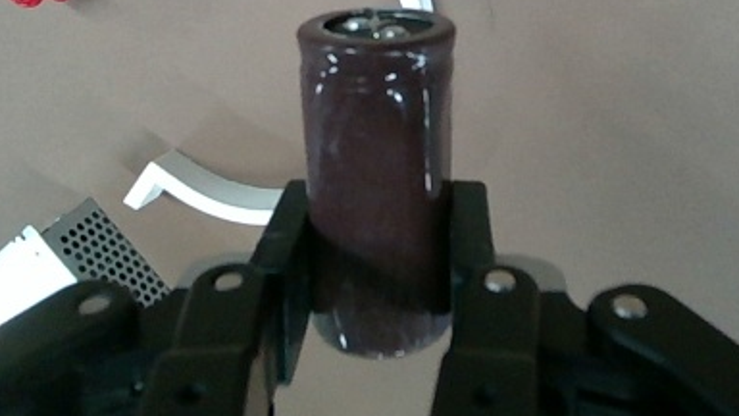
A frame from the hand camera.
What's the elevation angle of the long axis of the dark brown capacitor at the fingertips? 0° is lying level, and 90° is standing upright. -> 0 degrees
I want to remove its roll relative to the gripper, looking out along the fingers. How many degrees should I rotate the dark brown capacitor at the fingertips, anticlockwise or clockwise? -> 0 degrees
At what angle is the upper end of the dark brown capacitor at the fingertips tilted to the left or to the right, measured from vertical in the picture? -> Left by 2 degrees
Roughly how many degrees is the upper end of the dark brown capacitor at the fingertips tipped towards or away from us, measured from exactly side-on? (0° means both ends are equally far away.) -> Towards by 25 degrees
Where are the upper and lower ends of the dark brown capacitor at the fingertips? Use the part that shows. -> (371, 11) and (385, 356)
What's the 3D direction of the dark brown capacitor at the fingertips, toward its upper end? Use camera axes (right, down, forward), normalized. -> [-0.05, -0.90, -0.44]
